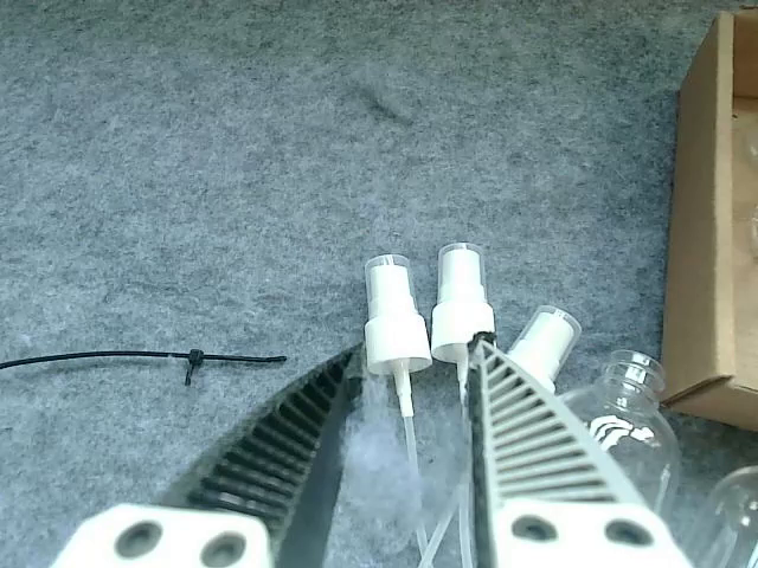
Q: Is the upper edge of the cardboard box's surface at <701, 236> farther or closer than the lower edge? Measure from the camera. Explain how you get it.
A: Normal (right, down, forward): (-0.96, -0.20, 0.17)
Result: Farther
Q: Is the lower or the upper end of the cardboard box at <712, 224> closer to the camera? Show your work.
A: Ends: lower <704, 422>; upper <717, 14>
Axis, upper to lower (right, down, forward): (-0.27, 0.88, -0.39)
Result: The lower end
